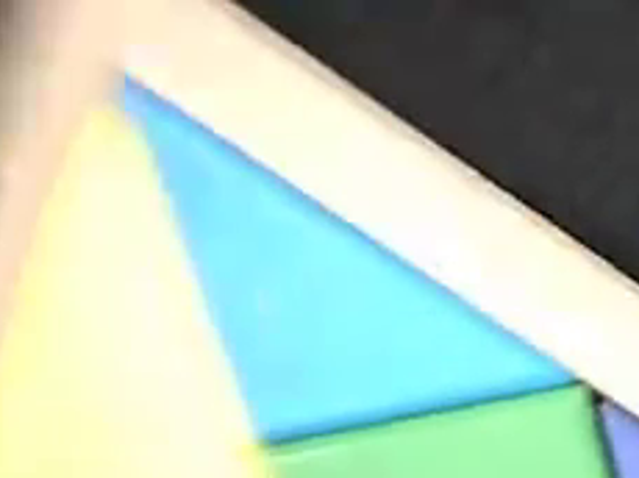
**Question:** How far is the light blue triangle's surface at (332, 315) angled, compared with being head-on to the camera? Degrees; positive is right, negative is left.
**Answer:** -21

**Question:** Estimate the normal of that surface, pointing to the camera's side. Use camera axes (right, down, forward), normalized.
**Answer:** x=-0.36, y=-0.02, z=-0.93

